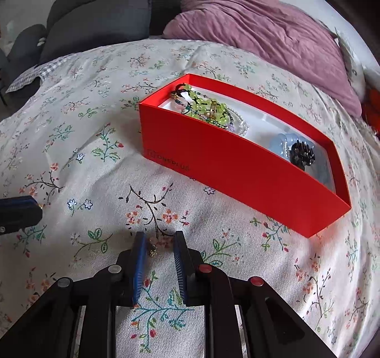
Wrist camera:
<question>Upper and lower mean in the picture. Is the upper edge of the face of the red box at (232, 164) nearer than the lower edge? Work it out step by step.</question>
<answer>Normal (right, down, forward): (-0.42, 0.66, -0.62)
Result: yes</answer>
